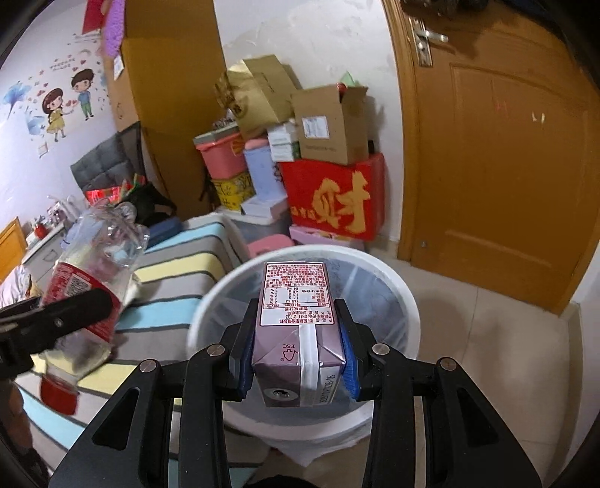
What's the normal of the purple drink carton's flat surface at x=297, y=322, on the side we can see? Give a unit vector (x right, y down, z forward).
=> x=-0.02, y=-0.84, z=-0.54
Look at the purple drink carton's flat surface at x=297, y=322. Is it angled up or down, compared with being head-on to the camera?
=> up
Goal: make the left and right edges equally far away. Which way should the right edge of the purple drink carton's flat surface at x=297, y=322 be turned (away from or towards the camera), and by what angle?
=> turn it 2 degrees away from the camera
